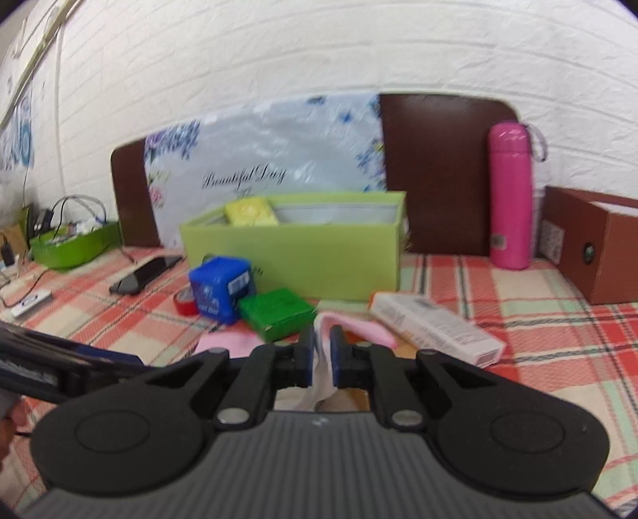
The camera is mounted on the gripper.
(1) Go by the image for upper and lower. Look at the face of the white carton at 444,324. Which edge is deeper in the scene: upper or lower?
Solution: Upper.
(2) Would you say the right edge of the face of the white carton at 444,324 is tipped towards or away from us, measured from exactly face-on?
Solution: Away.
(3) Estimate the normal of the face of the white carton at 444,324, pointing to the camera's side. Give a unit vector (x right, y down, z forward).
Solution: (0.22, -0.94, -0.25)
